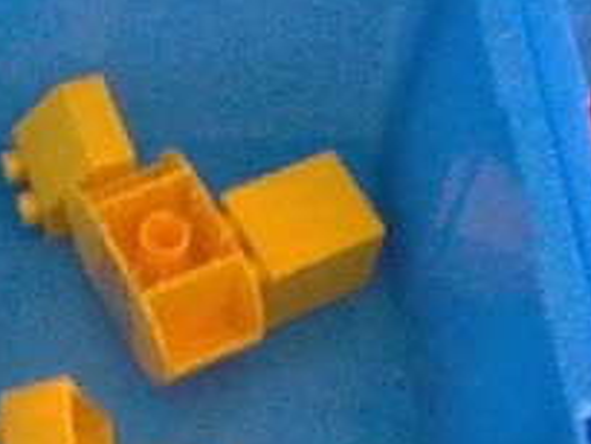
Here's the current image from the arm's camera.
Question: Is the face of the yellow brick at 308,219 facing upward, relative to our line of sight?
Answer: yes

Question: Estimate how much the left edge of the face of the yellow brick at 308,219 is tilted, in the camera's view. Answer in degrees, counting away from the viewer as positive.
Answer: -7

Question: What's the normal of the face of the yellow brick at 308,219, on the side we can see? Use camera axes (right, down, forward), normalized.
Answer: (0.09, -0.56, -0.82)

